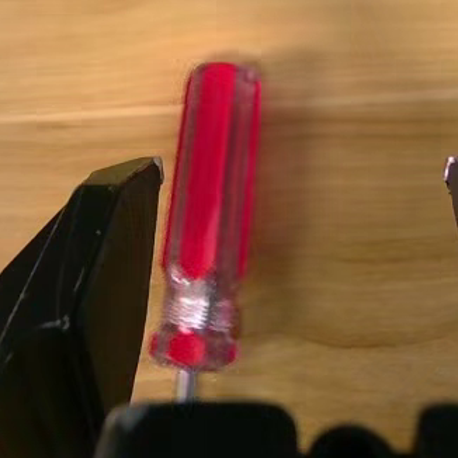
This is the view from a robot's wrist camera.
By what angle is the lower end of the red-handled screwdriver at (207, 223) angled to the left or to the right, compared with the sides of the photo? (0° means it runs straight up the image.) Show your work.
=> Ends: lower (188, 400); upper (224, 62)
Result: 6 degrees to the left.
